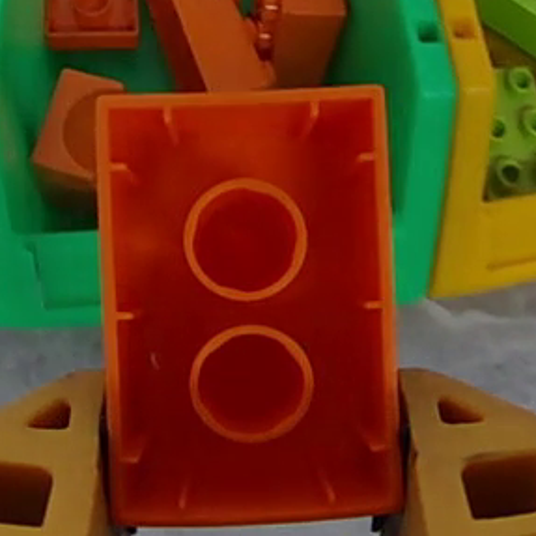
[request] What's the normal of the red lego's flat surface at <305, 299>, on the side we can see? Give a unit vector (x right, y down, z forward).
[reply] x=0.02, y=-0.03, z=-1.00
